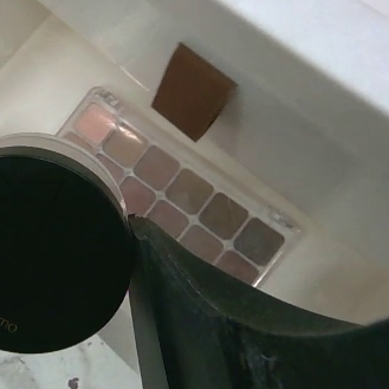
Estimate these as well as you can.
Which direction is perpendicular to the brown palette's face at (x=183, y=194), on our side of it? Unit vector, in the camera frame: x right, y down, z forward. x=0.07, y=-0.11, z=-0.99
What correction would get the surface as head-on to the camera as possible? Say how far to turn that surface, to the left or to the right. turn it 3° to the left
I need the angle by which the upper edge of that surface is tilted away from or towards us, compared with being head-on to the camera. 7° away from us
